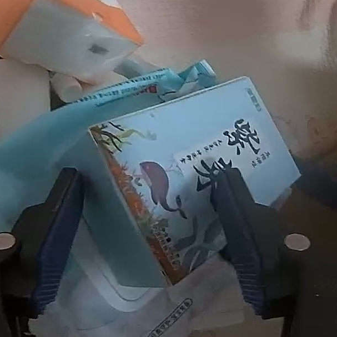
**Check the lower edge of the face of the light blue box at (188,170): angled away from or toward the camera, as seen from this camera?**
Toward.

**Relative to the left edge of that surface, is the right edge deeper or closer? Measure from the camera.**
Deeper.

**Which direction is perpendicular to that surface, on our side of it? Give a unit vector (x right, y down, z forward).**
x=0.56, y=-0.16, z=-0.81

